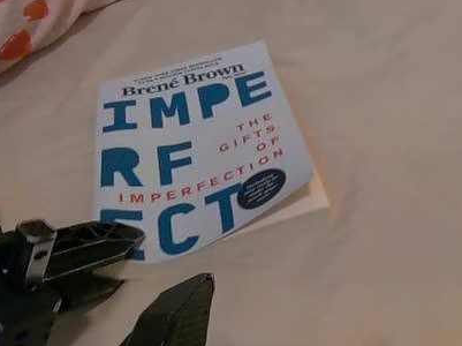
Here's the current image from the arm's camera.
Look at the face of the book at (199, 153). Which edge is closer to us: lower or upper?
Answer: lower
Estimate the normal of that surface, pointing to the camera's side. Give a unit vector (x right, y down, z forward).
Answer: [-0.20, -0.70, -0.69]
